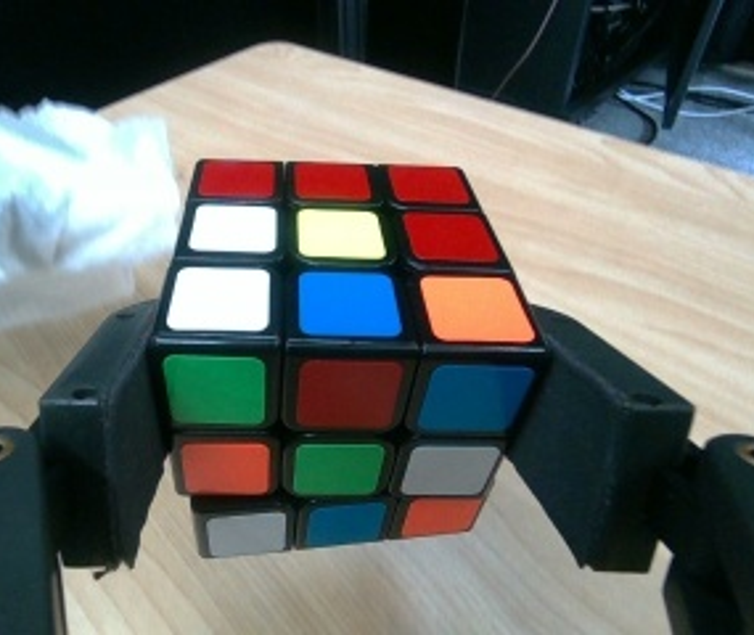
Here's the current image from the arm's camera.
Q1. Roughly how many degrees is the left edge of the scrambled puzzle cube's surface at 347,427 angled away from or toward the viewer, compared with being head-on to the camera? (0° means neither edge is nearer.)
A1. 9° toward the viewer

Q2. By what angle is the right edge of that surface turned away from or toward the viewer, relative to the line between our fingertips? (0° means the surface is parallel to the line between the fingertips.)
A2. 1° away from the viewer

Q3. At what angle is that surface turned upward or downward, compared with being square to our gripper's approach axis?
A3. 23° downward

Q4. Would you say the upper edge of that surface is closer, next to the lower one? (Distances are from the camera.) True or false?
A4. true

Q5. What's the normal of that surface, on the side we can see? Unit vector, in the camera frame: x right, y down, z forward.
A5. (0.14, 0.64, -0.76)

